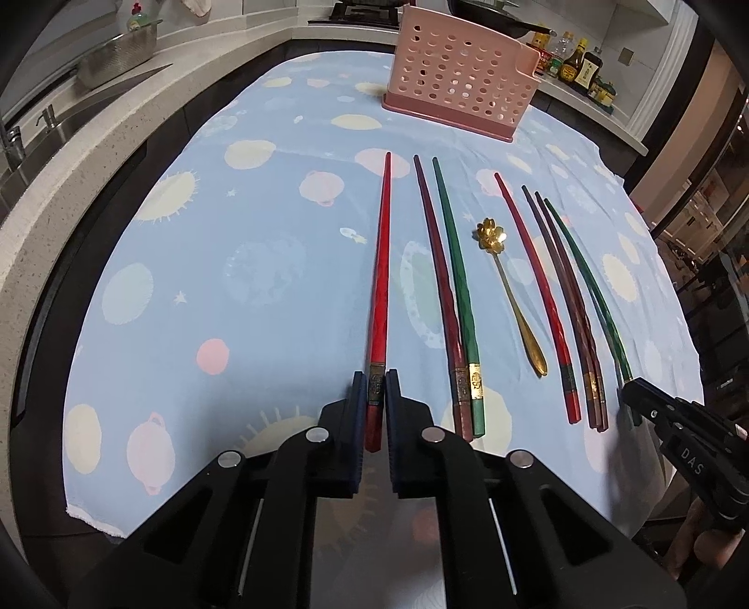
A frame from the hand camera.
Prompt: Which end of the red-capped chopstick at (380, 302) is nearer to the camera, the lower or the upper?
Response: The lower end.

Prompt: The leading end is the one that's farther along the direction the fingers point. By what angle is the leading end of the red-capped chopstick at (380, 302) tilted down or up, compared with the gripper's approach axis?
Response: Up by 43°.

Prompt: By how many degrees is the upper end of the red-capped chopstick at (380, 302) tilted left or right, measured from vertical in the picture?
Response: Right by 3°.

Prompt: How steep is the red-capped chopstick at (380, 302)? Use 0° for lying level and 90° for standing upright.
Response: 3°.

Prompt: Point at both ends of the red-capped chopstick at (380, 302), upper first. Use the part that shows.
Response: (387, 151) and (372, 452)

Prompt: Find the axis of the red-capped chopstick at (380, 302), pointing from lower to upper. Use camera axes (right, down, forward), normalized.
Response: (0.05, -0.85, 0.53)

